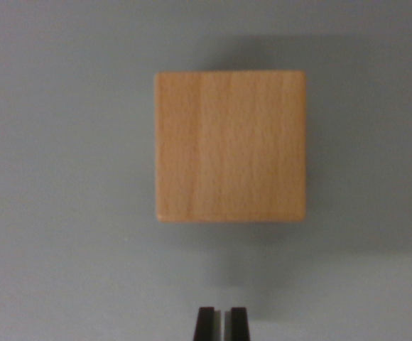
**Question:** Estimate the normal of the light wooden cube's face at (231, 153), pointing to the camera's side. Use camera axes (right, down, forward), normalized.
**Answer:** x=-0.04, y=0.03, z=-1.00

